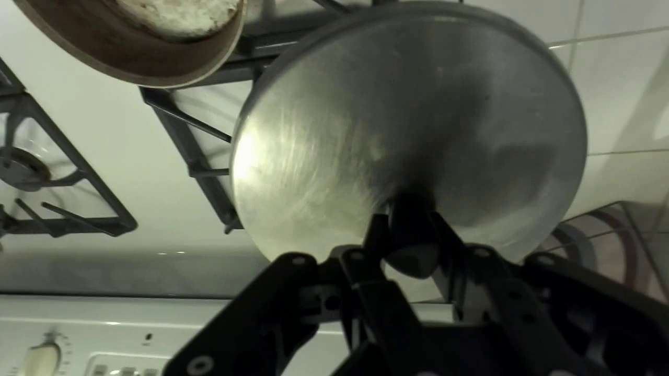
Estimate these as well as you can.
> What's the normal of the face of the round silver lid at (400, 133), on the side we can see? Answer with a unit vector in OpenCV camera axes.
(-0.04, 0.59, -0.80)
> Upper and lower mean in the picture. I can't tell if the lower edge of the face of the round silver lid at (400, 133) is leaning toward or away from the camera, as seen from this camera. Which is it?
Away
